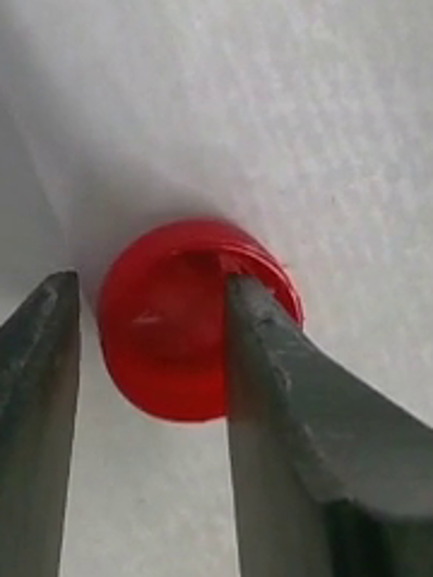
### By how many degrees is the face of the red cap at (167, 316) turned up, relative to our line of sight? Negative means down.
-25

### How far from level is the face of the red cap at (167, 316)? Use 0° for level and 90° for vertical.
4 degrees

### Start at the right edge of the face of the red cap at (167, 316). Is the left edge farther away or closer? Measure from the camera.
closer

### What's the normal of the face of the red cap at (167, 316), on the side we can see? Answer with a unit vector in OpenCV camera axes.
[0.30, 0.38, -0.88]

